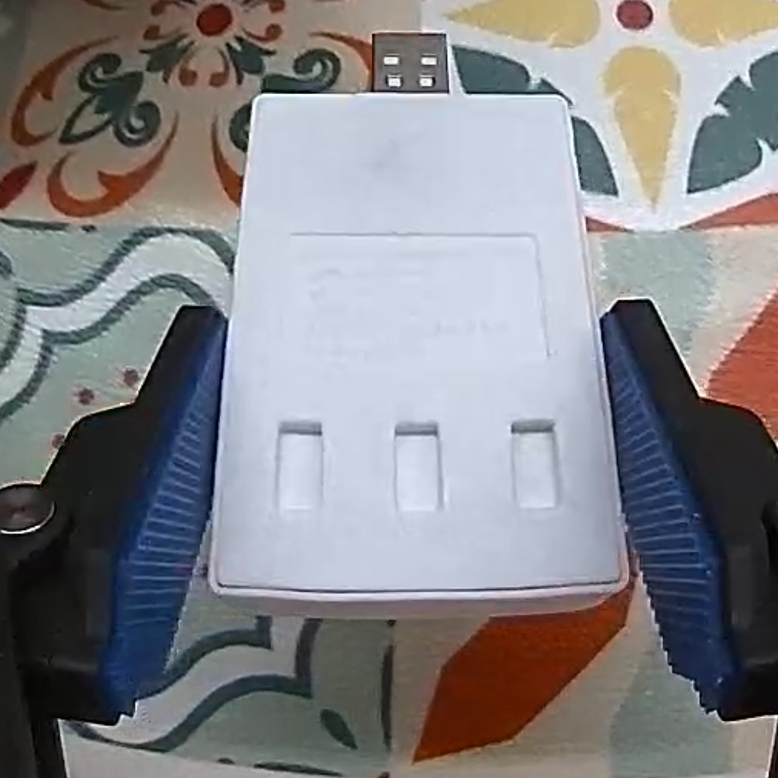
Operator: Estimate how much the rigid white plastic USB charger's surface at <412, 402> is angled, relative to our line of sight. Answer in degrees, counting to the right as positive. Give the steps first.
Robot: Normal (right, down, forward): [-0.03, -0.32, -0.95]
Result: -1
